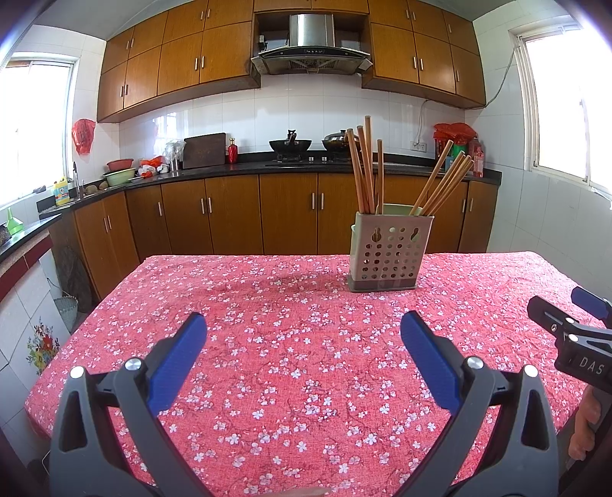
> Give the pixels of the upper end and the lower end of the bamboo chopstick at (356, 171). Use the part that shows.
(349, 128) and (362, 213)
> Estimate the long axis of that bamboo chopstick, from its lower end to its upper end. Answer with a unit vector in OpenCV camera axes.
x=-0.26, y=-0.60, z=-0.76
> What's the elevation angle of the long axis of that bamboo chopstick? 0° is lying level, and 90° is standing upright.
58 degrees.
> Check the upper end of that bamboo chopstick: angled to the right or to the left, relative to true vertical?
Left.
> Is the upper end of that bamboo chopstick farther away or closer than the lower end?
Closer.
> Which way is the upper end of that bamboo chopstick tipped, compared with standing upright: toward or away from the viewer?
Toward.
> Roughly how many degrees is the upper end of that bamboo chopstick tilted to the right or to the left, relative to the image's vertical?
9 degrees left.
